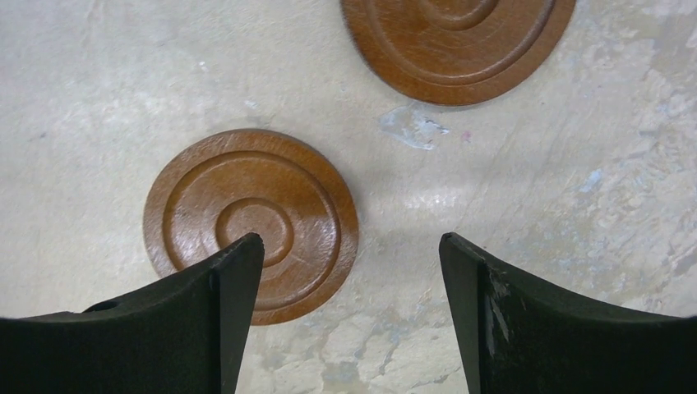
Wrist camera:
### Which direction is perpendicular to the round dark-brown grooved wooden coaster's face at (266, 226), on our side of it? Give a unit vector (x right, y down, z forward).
(0.06, 0.31, -0.95)

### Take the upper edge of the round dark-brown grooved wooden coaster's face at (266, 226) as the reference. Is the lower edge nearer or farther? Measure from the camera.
farther

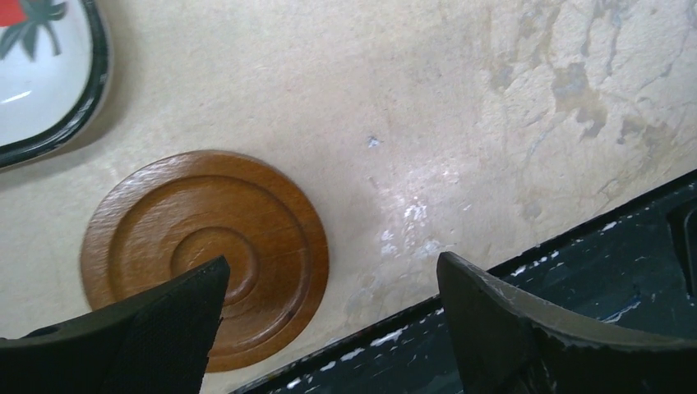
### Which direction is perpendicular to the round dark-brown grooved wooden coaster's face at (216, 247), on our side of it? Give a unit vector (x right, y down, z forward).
(0.23, 0.19, -0.95)

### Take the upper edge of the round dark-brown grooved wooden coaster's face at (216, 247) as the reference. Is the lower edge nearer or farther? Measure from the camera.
farther

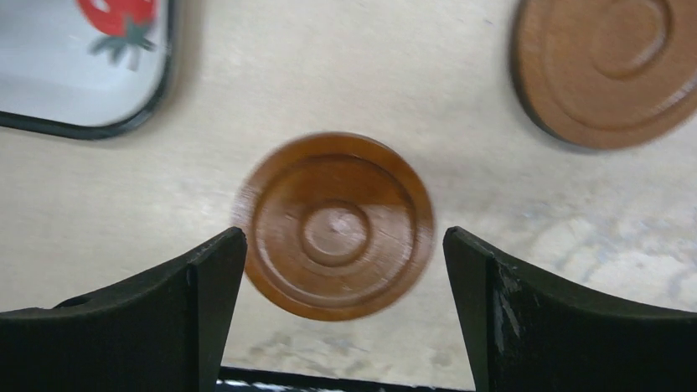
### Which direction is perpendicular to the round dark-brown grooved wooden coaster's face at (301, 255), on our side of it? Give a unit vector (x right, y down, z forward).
(0.12, 0.22, -0.97)

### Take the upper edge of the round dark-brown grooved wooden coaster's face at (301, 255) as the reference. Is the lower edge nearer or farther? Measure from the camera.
farther

